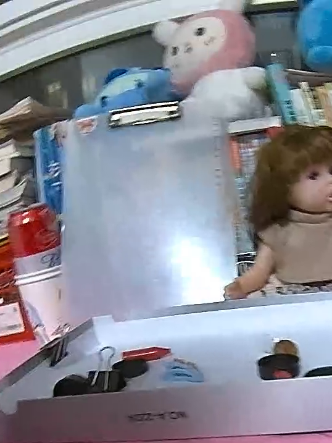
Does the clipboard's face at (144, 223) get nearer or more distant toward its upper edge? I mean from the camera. More distant
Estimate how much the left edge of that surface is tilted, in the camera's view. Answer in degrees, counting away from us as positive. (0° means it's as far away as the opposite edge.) 15
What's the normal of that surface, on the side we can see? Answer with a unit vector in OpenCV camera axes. [-0.20, -0.33, -0.92]
